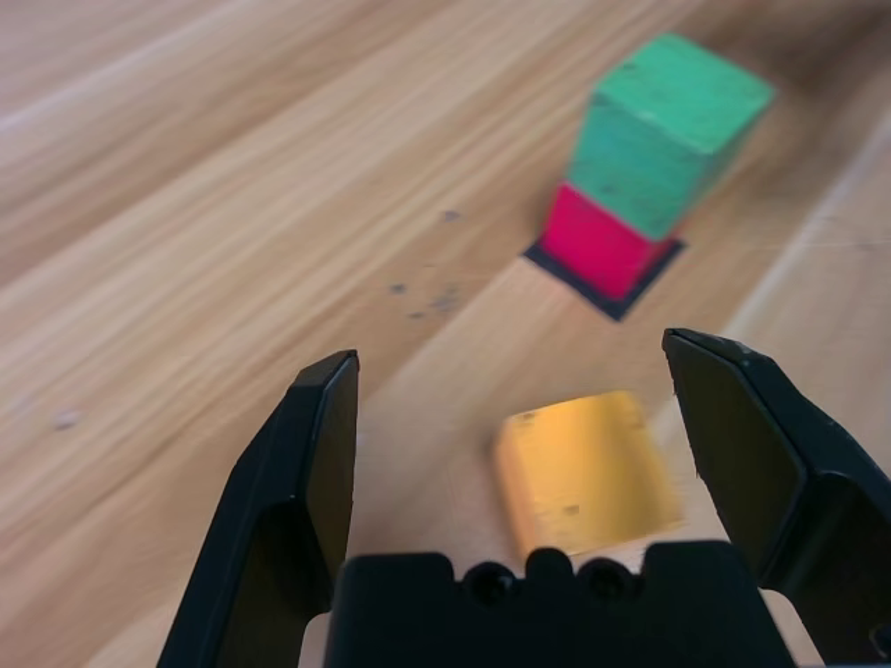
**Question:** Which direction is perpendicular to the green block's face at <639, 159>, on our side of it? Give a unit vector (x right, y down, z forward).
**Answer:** (-0.68, 0.63, -0.37)

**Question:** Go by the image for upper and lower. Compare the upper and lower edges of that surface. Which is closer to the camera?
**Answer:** the upper edge

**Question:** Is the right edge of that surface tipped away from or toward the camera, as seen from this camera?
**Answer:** toward the camera

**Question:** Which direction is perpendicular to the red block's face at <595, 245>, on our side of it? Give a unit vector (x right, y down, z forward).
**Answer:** (-0.68, 0.64, -0.36)

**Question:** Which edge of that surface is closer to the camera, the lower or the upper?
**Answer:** the upper edge

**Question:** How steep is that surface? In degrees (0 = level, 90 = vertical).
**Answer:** 90 deg

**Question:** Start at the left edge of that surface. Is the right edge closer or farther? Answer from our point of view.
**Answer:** closer

